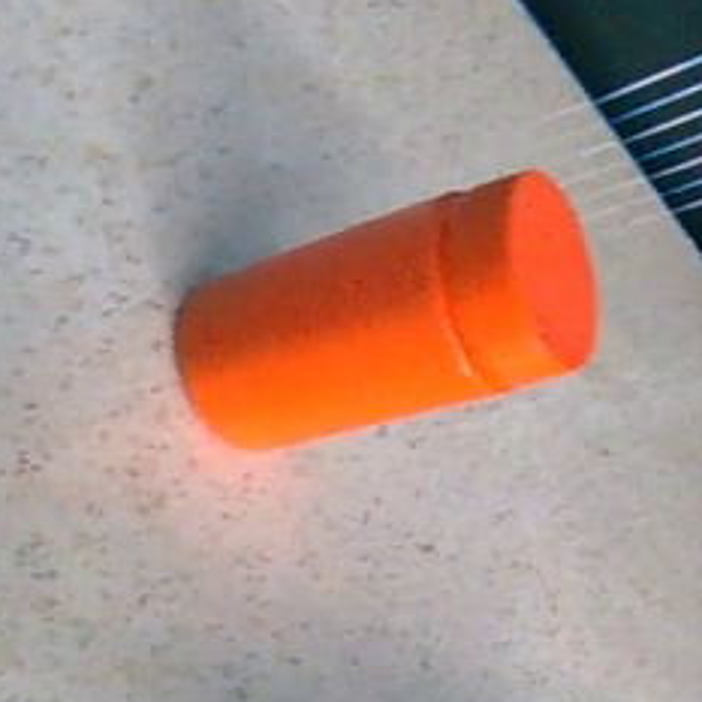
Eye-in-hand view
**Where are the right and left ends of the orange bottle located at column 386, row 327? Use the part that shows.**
column 590, row 264 and column 187, row 389

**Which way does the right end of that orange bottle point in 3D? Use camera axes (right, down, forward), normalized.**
(0.81, -0.24, -0.53)

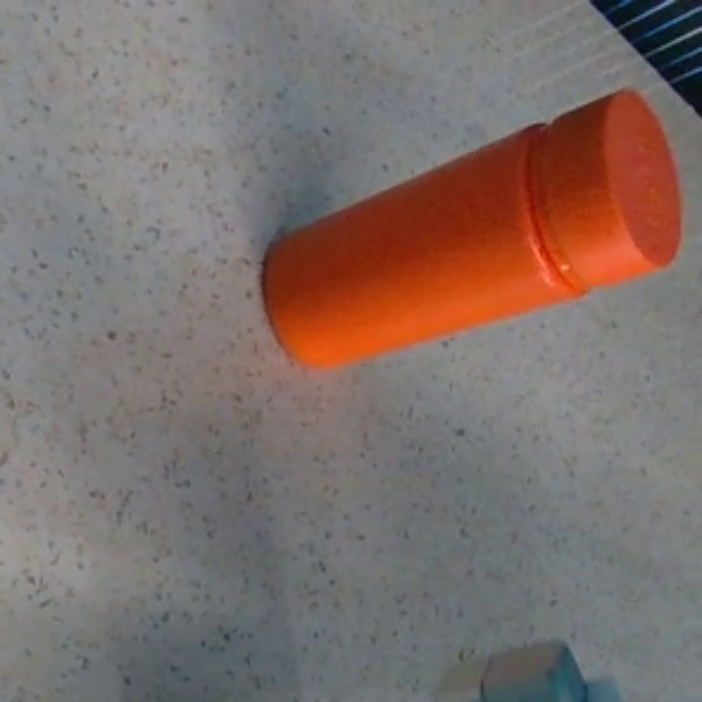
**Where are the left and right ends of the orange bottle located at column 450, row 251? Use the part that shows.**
column 268, row 314 and column 676, row 171

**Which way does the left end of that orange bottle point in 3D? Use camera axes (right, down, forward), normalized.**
(-0.83, 0.22, 0.51)

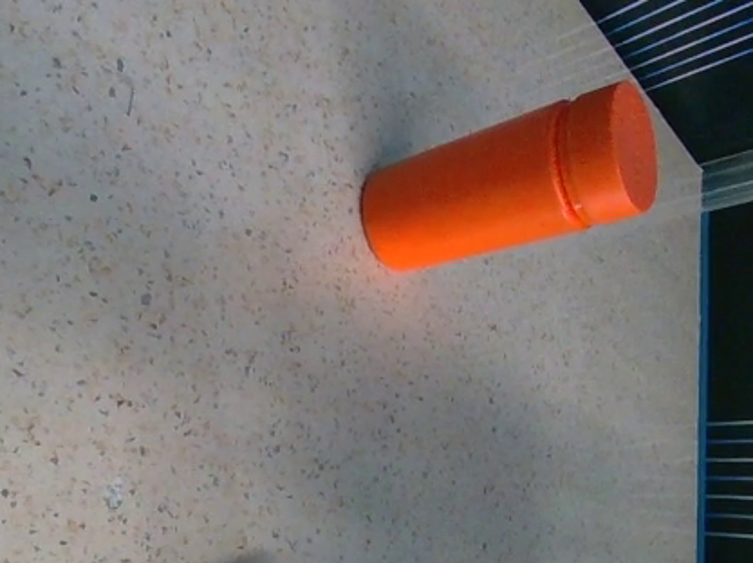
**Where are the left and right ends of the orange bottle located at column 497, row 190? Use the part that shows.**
column 365, row 231 and column 654, row 142

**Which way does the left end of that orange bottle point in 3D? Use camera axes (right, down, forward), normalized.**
(-0.82, 0.18, 0.55)

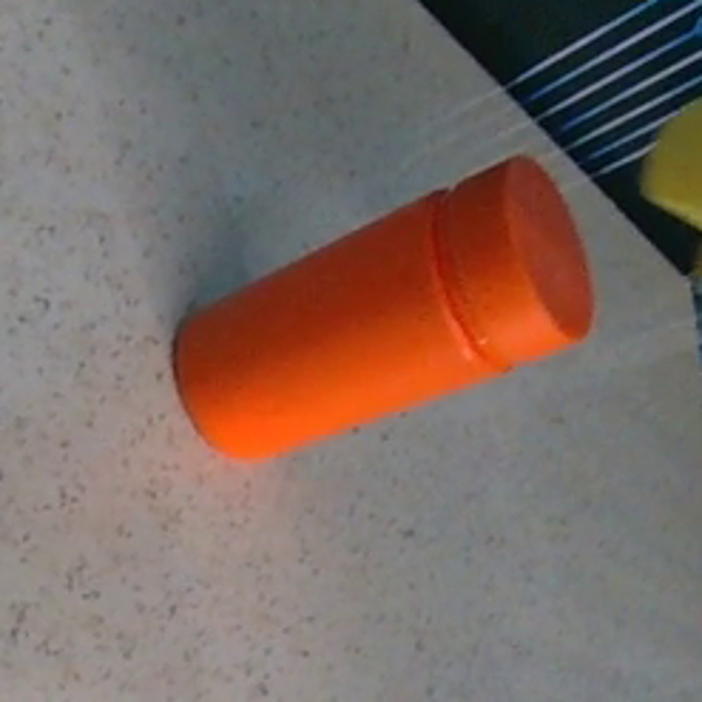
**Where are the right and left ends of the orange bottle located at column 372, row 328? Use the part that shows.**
column 578, row 233 and column 188, row 413

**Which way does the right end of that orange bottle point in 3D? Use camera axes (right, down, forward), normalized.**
(0.82, -0.35, -0.46)

